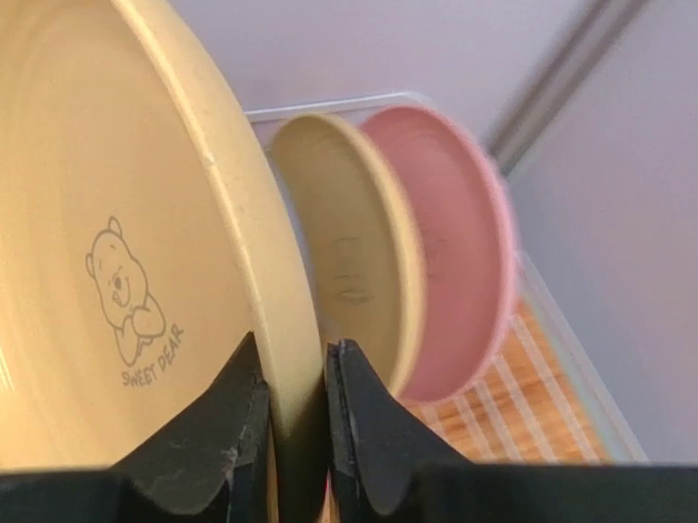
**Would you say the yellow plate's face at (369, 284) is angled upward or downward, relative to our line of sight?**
downward

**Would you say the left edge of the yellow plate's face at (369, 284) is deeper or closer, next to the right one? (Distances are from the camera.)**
deeper

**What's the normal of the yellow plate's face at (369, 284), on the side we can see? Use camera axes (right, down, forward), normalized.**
[-0.90, 0.07, -0.42]

